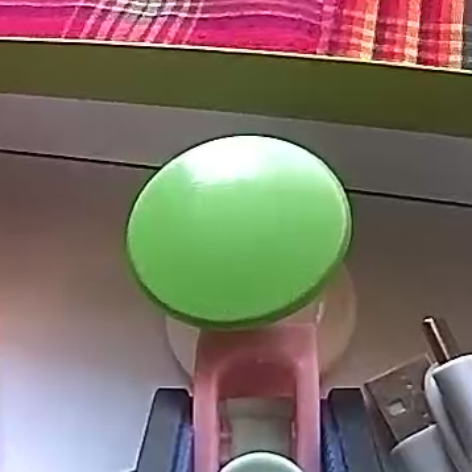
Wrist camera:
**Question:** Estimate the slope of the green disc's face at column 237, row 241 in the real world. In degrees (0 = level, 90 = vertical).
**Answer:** 3 deg.

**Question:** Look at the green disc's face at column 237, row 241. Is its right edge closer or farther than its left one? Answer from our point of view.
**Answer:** Closer.

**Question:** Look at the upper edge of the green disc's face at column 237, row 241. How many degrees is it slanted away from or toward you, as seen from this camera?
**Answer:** Away by 31 deg.

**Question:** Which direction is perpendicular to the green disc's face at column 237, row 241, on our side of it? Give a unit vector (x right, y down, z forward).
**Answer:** [-0.18, -0.51, -0.84]

